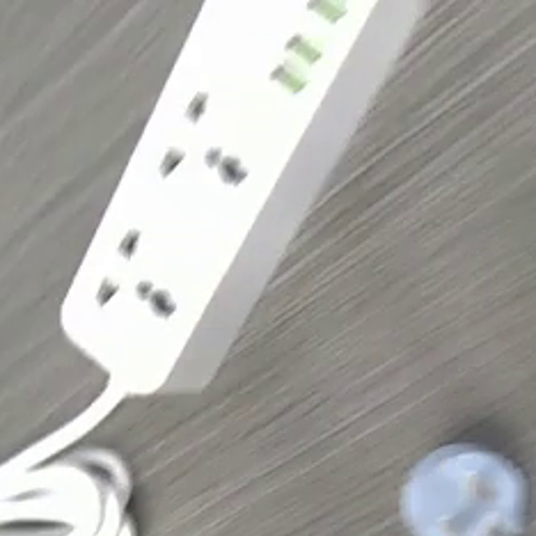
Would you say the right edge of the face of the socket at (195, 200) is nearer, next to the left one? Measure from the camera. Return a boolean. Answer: True
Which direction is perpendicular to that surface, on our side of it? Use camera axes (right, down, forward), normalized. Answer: [-0.47, -0.04, -0.88]
